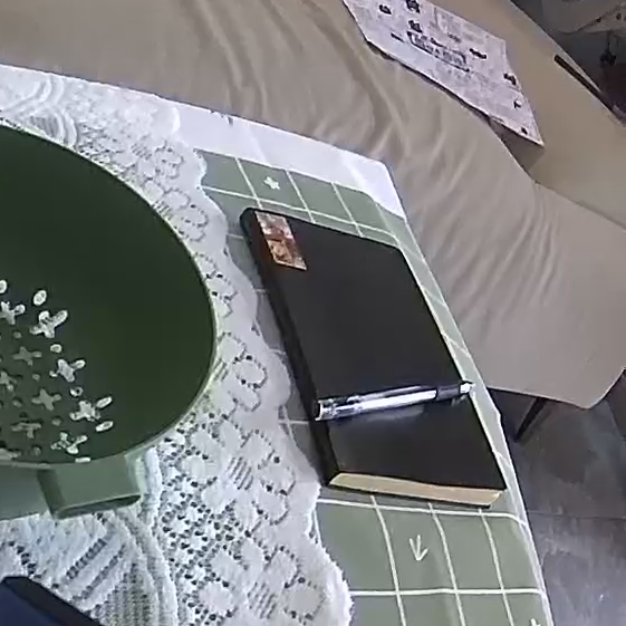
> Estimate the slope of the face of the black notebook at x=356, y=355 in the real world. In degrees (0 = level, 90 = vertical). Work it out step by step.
Normal (right, down, forward): x=0.48, y=-0.69, z=-0.54
Up: x=0.49, y=-0.68, z=-0.54
Result: 1°
